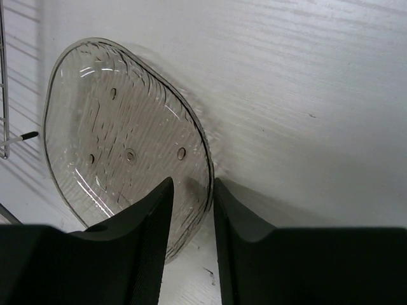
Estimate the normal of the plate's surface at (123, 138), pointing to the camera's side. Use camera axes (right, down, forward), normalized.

[-0.47, 0.25, -0.85]

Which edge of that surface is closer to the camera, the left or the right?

Right

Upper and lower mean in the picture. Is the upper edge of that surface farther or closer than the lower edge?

Closer

